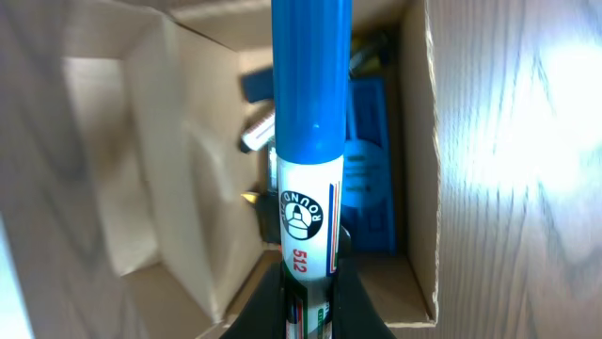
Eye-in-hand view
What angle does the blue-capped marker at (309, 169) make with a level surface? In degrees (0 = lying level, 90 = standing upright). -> 10 degrees
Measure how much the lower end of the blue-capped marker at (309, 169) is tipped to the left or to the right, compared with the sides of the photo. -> 0 degrees
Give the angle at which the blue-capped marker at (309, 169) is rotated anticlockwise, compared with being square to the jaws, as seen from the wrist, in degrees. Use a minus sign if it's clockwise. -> 1
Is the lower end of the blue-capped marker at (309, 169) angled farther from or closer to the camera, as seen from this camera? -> farther
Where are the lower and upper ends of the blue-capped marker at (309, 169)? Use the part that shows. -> (309, 338) and (309, 0)
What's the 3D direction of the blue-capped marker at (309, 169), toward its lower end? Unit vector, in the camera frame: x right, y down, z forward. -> (0.01, 0.93, 0.36)
